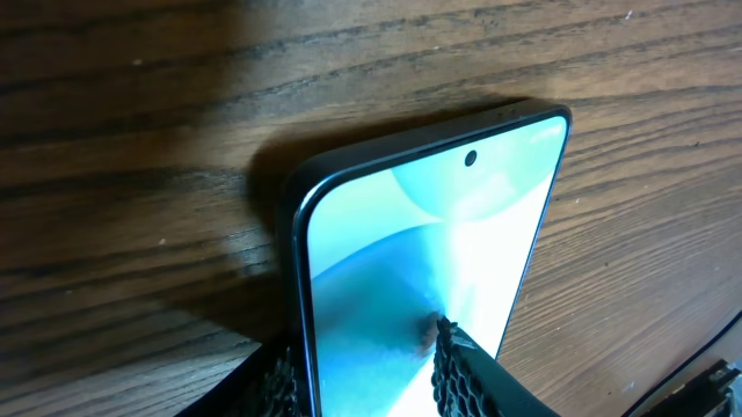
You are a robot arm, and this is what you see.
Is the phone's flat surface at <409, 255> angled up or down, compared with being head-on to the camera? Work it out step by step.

Normal (right, down, forward): x=0.49, y=0.45, z=-0.74
Result: down

